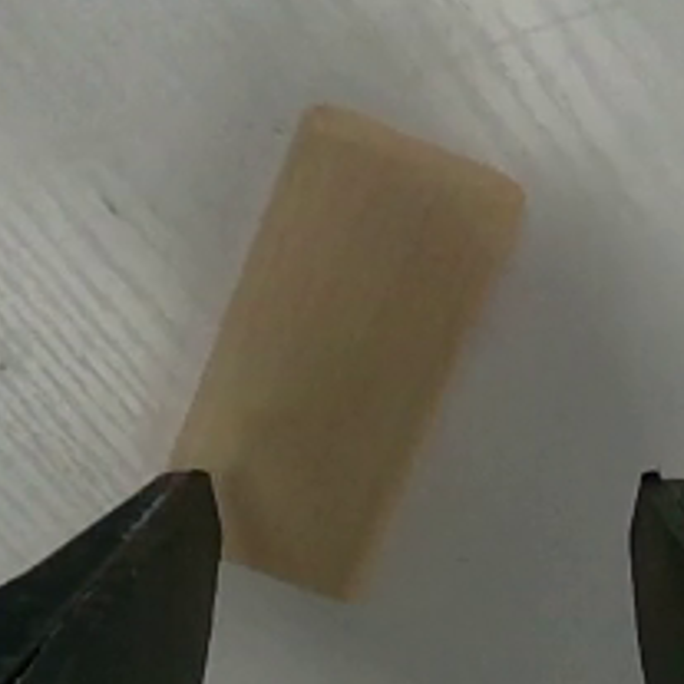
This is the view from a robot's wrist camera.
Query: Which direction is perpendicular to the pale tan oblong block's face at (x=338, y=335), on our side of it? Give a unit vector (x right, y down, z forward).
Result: x=0.03, y=0.21, z=-0.98
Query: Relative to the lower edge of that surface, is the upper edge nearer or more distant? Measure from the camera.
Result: Nearer
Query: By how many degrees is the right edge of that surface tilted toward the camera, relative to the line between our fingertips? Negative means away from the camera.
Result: -6
